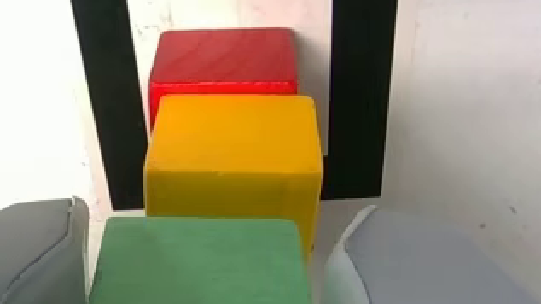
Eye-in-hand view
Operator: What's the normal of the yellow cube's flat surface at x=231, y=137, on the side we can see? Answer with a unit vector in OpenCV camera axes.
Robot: [0.06, -0.85, -0.53]
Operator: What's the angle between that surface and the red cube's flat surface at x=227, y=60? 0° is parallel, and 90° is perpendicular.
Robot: 2°
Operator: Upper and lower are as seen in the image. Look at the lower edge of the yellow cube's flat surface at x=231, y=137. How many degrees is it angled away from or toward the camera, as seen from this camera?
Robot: Toward by 59°
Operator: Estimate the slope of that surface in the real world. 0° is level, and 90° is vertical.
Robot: 87°
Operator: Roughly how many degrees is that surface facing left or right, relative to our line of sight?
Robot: Right by 3°
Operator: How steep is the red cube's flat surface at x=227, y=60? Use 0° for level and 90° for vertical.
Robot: 88°
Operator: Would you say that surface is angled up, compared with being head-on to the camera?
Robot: Yep
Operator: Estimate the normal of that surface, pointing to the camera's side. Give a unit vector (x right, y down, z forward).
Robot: [0.04, -0.86, -0.52]
